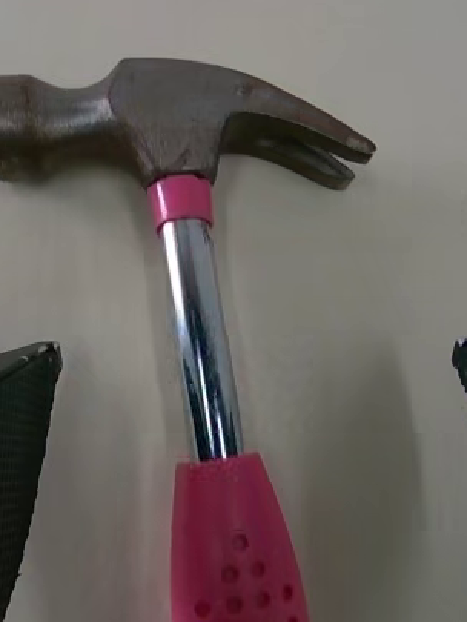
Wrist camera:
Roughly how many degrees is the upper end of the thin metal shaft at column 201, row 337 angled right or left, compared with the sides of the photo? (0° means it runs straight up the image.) 8 deg left
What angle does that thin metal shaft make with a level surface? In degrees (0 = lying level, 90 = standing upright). 4 deg
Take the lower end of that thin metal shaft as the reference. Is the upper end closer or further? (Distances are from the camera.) further
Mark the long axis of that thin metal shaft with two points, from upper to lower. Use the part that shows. column 185, row 219 and column 217, row 458
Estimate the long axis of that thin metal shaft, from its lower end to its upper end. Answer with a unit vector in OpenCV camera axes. x=-0.14, y=-0.97, z=0.22
